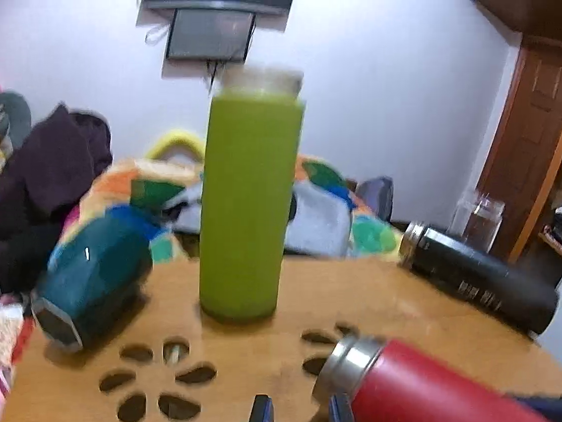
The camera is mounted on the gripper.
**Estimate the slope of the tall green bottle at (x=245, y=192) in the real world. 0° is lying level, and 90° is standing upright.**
90 degrees

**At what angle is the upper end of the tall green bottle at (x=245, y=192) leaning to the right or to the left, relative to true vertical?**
0 degrees

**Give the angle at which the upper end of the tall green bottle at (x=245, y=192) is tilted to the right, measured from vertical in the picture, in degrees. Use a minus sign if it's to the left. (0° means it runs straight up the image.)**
6

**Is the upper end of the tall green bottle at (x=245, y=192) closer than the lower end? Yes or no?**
Yes

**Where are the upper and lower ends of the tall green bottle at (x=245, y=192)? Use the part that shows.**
(x=263, y=67) and (x=236, y=321)

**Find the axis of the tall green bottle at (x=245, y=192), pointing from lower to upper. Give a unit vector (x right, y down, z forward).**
x=0.13, y=-0.95, z=-0.29

